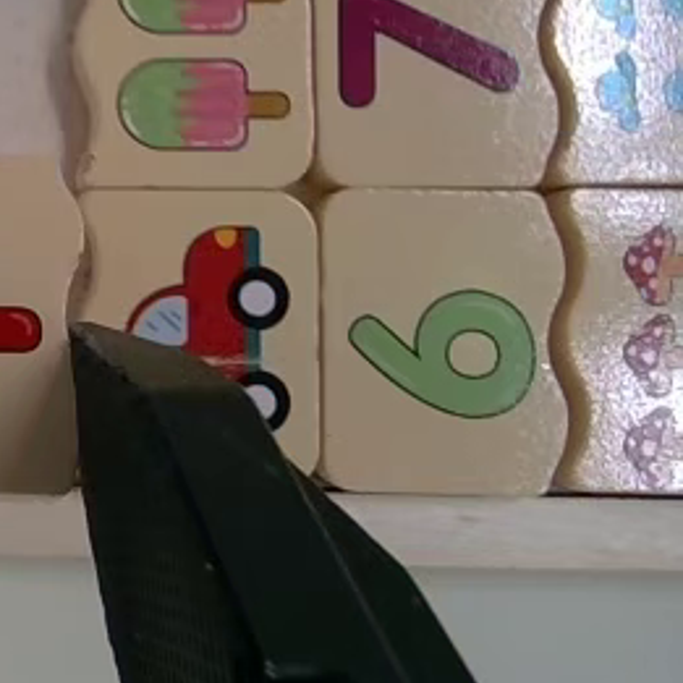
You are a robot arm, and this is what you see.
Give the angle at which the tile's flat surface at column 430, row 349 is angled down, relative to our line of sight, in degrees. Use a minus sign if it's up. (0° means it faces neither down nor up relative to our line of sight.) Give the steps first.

Normal (right, down, forward): (0.39, 0.01, -0.92)
Result: 1

